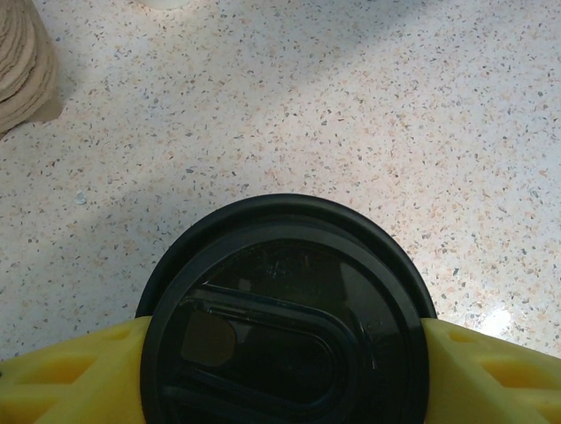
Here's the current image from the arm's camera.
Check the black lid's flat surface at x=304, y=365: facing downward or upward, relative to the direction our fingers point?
Up
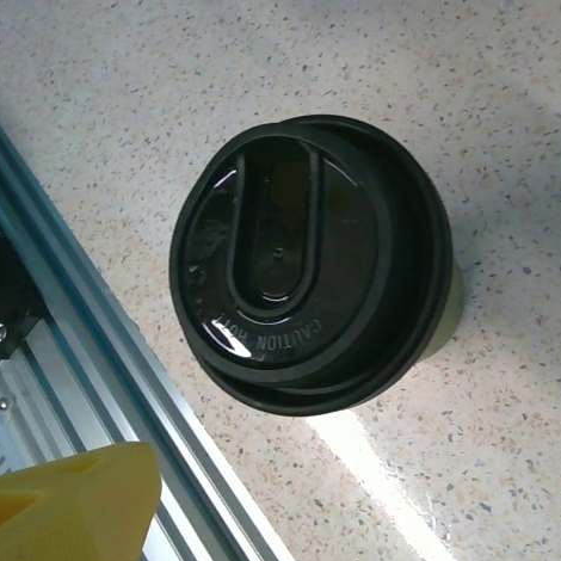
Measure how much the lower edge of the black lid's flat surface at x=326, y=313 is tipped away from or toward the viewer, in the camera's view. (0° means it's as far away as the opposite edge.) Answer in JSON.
{"direction": "toward", "degrees": 5}
